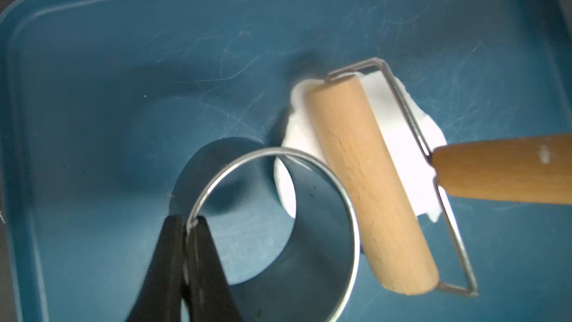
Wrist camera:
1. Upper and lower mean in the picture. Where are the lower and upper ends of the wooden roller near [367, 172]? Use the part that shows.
[414, 294] and [331, 81]
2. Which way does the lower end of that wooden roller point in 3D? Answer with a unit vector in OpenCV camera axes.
(0.30, 0.93, 0.22)
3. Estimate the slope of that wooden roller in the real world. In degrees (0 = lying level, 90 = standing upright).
2°
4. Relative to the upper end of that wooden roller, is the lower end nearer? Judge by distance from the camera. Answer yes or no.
no
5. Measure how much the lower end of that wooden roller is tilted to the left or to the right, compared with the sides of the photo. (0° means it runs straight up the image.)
21° right
